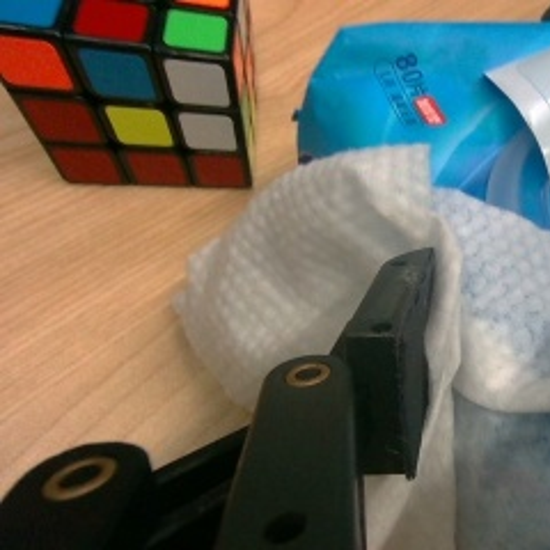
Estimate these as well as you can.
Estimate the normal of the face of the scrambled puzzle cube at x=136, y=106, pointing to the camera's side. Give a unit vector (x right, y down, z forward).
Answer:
(-0.02, 0.86, -0.51)
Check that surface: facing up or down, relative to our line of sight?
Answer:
Down
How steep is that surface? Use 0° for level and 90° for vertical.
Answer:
88°
